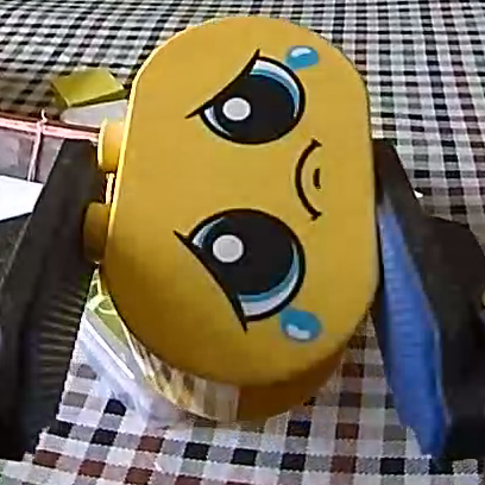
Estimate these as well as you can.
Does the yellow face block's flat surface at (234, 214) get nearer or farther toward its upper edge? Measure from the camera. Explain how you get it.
Normal (right, down, forward): [0.02, -0.39, -0.92]
Result: farther
